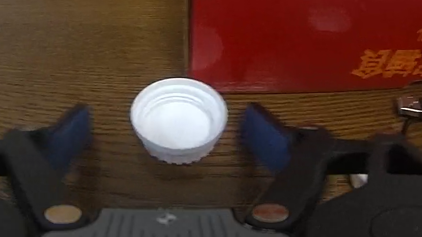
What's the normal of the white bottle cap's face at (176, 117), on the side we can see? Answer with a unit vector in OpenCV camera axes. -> [0.09, -0.56, -0.82]
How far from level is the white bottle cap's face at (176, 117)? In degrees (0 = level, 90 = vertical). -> 4 degrees
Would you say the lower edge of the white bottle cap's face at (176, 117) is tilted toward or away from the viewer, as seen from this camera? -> Toward
